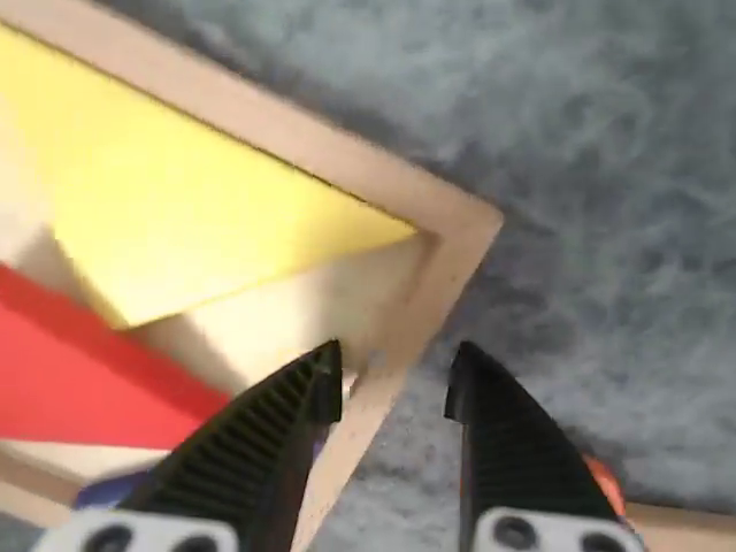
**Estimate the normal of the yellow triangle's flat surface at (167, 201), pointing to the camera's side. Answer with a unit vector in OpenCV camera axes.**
(-0.06, 0.36, -0.93)

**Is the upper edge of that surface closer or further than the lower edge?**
Closer

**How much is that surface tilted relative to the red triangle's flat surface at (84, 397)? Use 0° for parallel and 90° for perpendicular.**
2 deg

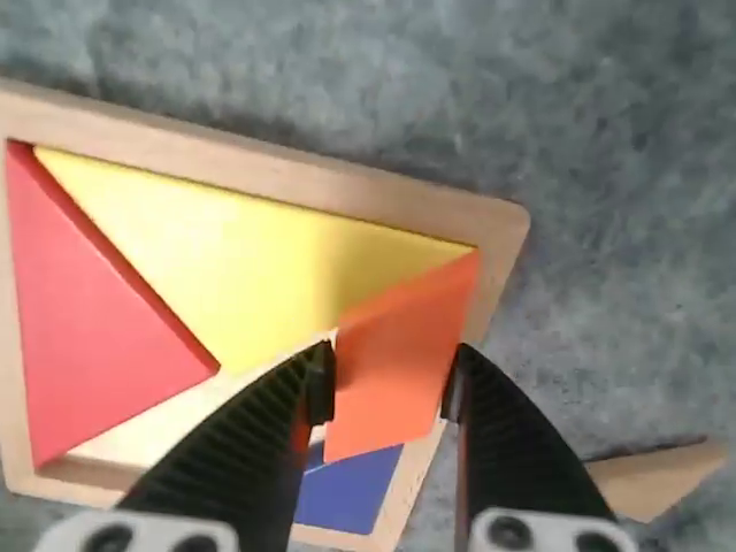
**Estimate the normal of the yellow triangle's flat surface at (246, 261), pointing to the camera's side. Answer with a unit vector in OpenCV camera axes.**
(-0.06, 0.50, -0.86)

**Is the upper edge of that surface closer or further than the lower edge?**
Closer

